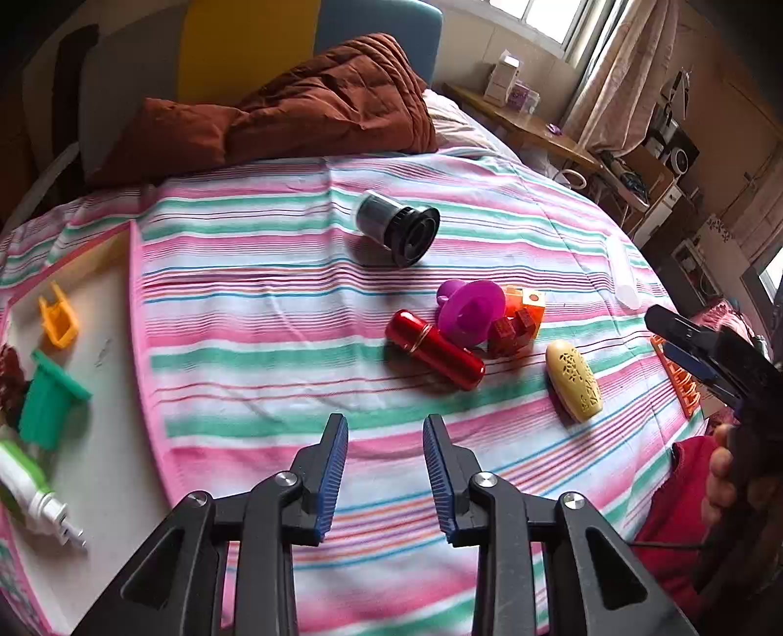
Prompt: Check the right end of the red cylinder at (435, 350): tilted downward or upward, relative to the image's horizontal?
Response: Downward

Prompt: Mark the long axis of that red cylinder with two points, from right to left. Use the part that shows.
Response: (479, 383) and (390, 318)

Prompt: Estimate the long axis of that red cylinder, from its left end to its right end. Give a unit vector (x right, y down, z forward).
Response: (0.81, 0.58, -0.11)

